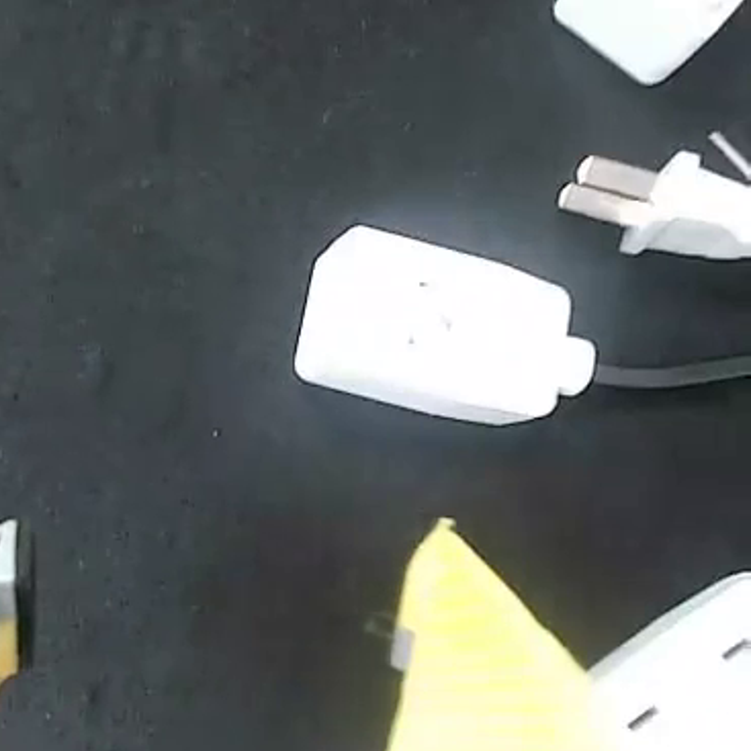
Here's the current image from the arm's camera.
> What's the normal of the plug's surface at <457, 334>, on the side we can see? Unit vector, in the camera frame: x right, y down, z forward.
(0.42, -0.15, -0.89)
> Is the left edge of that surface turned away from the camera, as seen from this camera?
No
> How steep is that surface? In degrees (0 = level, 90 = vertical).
10°
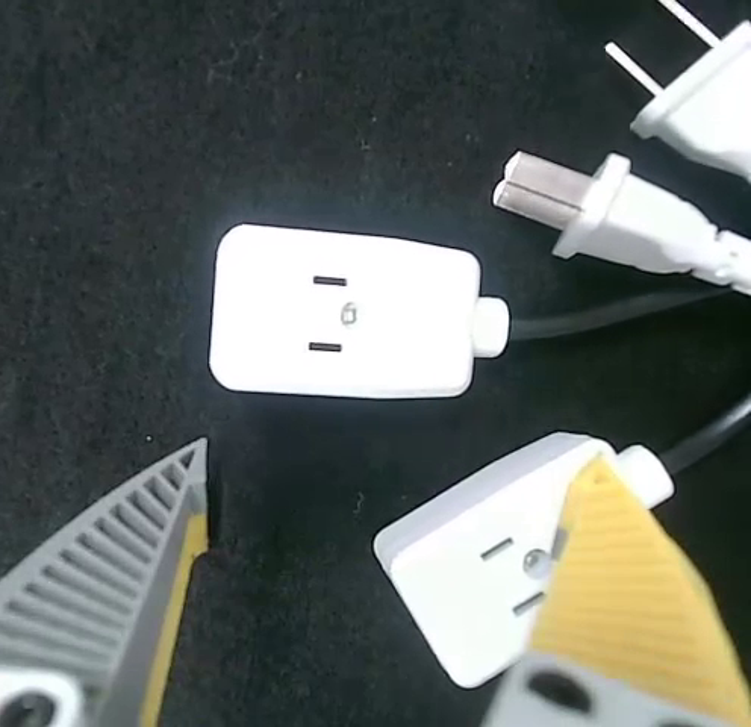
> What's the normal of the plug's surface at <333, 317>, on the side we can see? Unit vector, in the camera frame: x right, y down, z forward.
(0.33, 0.10, -0.94)
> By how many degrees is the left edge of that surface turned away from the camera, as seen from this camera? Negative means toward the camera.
-16
